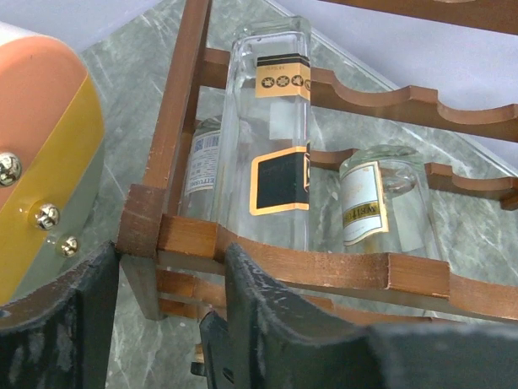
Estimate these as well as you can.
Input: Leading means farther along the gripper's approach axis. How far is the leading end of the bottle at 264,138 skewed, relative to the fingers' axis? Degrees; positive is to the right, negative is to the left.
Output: 6
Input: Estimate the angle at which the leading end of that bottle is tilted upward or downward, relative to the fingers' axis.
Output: 16° upward.
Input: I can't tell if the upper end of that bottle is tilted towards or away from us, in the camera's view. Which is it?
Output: Away from us.
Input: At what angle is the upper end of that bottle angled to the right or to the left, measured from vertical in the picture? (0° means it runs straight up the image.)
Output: 2° to the right.
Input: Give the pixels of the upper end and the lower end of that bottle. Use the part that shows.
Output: 267,18 and 260,247
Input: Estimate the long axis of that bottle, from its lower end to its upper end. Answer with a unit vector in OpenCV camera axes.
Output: [0.03, -0.90, 0.44]
